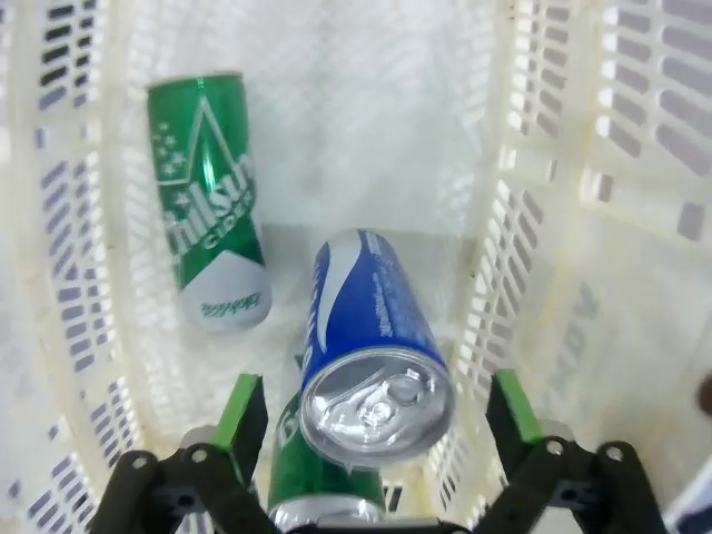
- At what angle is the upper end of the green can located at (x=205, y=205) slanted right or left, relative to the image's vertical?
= left by 12 deg
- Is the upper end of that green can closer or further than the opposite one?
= closer
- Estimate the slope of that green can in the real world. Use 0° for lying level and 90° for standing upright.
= 2 deg
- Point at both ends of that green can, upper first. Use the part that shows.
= (x=184, y=77) and (x=236, y=330)
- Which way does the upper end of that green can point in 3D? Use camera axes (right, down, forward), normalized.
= x=-0.10, y=-0.91, z=-0.39
